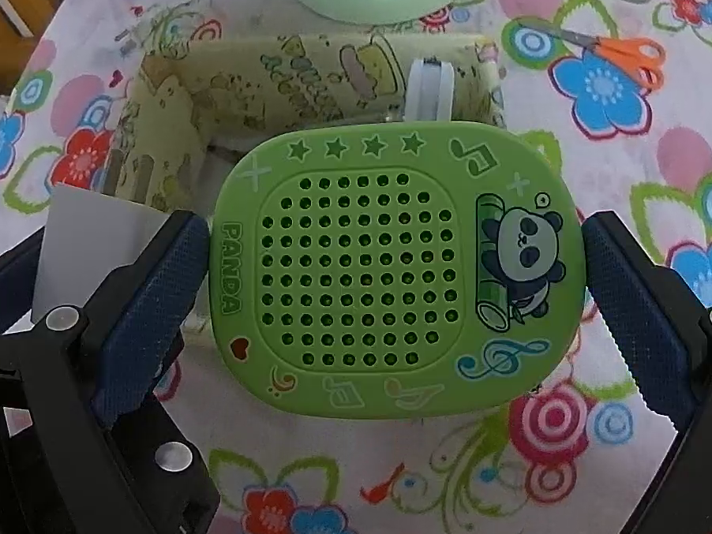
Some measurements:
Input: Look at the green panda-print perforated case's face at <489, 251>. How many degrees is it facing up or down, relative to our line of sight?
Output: Up by 6°.
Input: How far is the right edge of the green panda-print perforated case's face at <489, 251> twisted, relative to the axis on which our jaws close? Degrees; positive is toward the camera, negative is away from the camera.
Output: 3
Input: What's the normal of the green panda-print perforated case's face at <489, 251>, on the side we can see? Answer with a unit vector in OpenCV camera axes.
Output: x=-0.13, y=-0.07, z=-0.99
